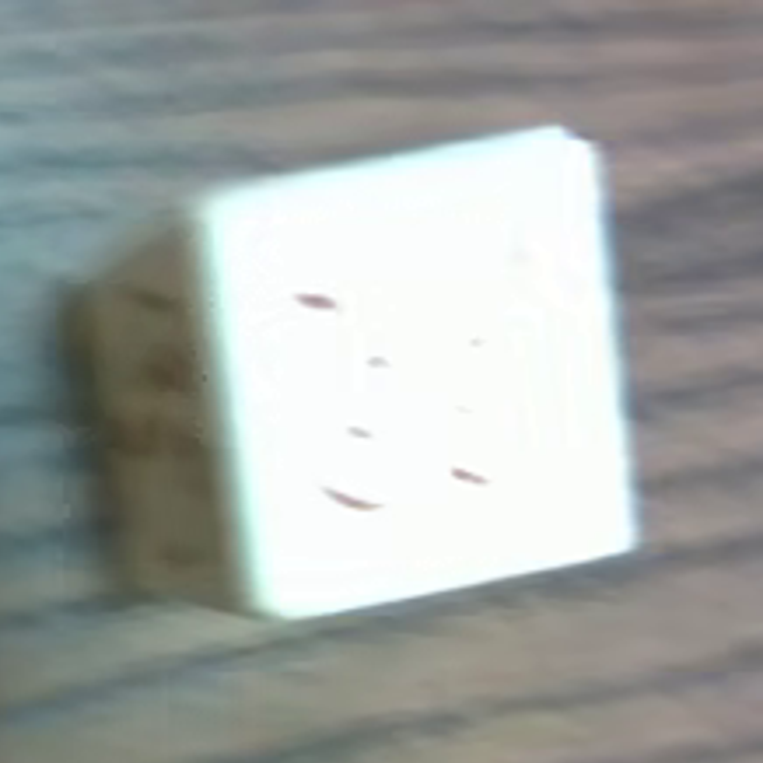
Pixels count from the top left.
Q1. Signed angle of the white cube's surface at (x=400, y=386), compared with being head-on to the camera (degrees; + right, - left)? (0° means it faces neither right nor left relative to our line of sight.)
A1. 30

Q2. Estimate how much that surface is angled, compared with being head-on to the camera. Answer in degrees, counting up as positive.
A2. 3

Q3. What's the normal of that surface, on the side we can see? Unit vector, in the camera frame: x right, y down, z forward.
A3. x=0.49, y=-0.05, z=-0.87

